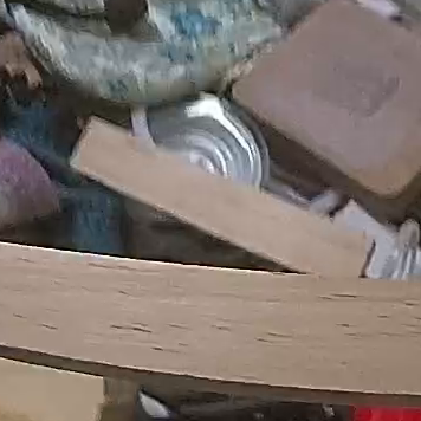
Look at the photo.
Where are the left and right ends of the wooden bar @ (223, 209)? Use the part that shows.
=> (78, 144) and (370, 269)
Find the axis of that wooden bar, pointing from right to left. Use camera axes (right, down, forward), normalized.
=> (-0.87, -0.38, 0.31)
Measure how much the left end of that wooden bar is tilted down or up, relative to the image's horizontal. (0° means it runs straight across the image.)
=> Up by 23°.
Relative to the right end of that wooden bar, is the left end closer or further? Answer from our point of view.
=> Further.
